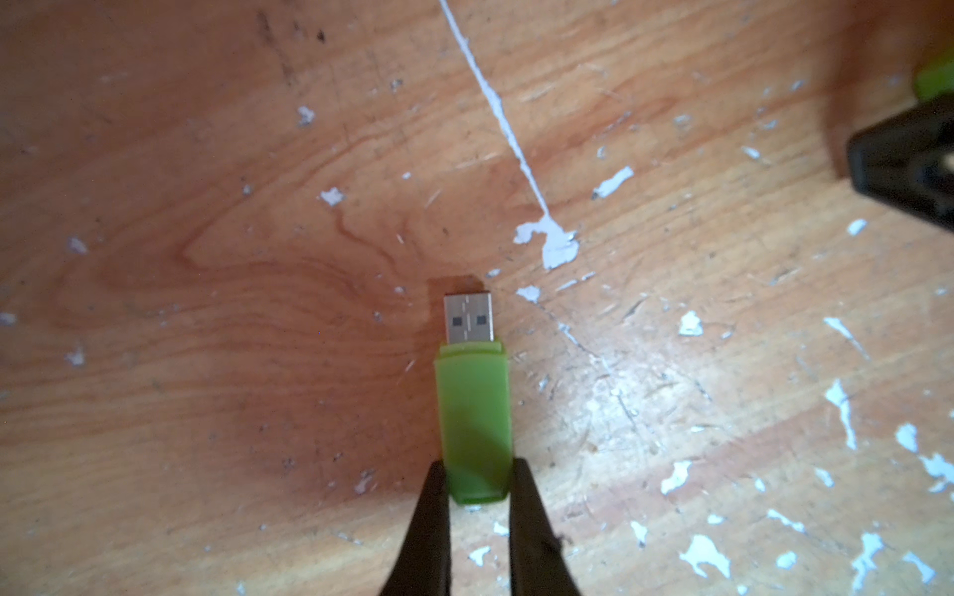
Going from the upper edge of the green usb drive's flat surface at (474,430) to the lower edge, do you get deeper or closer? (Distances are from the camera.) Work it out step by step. Normal (right, down, forward): (0.00, 0.15, -0.99)
Result: Deeper
